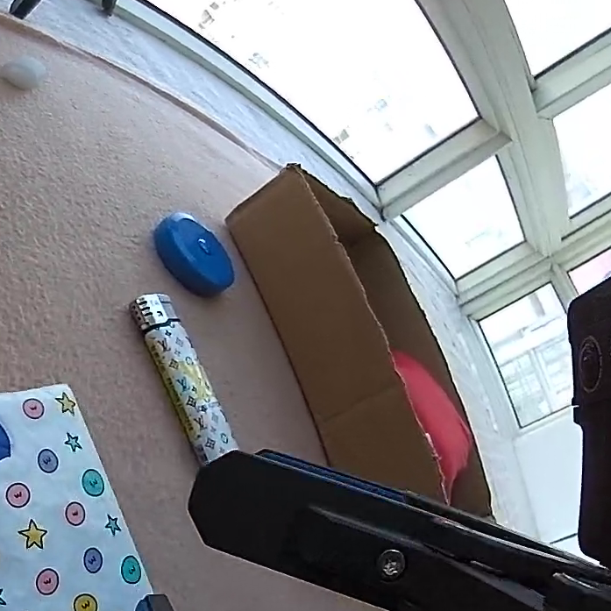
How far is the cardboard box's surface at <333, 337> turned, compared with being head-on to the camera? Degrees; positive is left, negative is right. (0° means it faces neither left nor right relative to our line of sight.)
27
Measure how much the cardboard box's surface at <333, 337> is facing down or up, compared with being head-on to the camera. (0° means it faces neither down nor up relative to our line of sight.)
up by 4 deg
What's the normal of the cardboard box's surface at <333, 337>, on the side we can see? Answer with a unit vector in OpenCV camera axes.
(-0.50, -0.10, -0.86)
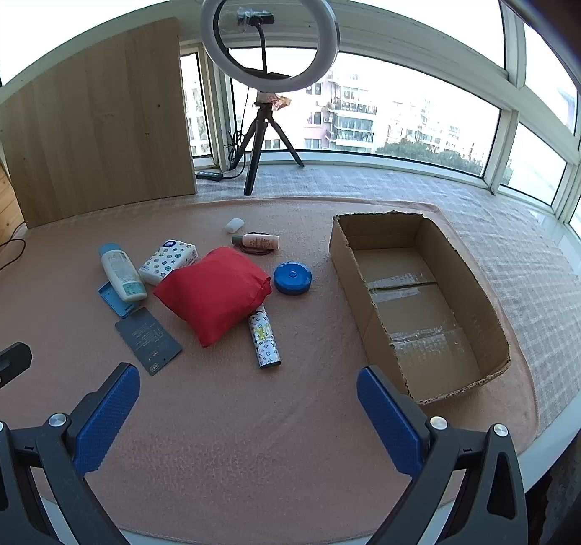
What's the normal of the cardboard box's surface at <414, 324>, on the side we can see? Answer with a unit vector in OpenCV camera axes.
(0.04, -0.68, -0.73)
